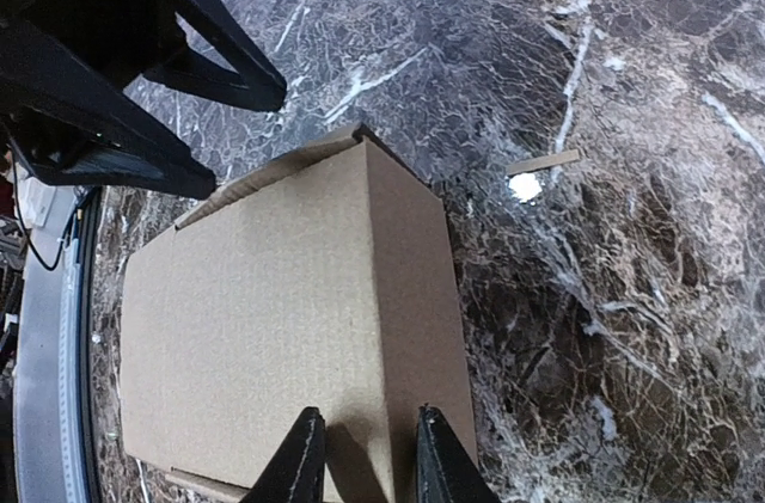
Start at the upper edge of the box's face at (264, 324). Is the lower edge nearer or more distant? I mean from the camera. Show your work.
Normal (right, down, forward): (-0.53, -0.25, -0.81)
Result: Nearer
